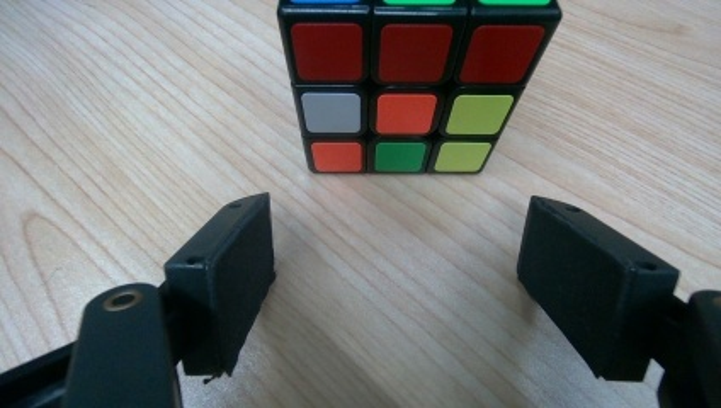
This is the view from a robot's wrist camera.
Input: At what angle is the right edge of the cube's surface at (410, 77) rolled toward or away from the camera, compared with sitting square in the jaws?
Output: 0 deg
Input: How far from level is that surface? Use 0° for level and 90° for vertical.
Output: 90 deg
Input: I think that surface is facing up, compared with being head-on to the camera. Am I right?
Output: No
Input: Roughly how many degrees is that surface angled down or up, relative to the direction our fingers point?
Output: 43 deg down
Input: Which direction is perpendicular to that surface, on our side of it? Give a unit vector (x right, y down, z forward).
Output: [-0.01, 0.88, -0.48]
